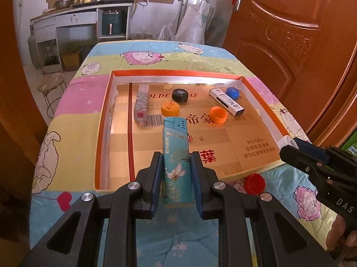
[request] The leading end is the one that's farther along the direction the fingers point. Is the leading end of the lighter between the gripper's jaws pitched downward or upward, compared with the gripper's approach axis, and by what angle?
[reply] Up by 37 deg
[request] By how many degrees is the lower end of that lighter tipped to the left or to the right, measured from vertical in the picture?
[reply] Right by 3 deg
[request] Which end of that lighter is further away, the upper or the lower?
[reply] Upper
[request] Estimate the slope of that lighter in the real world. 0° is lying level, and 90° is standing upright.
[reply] 8 deg
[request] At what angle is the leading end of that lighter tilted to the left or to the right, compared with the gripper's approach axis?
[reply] Left by 3 deg
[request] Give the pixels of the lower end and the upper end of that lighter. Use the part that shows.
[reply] (179,205) and (175,116)
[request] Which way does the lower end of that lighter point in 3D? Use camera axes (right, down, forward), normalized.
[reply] [0.05, 0.85, -0.53]
